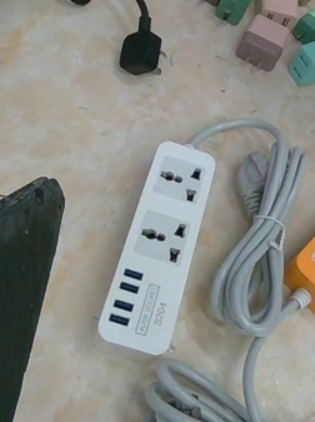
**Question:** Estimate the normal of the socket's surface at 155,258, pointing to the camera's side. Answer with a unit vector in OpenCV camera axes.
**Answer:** [0.15, -0.41, -0.90]

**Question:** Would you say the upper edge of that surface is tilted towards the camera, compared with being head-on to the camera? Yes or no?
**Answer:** no

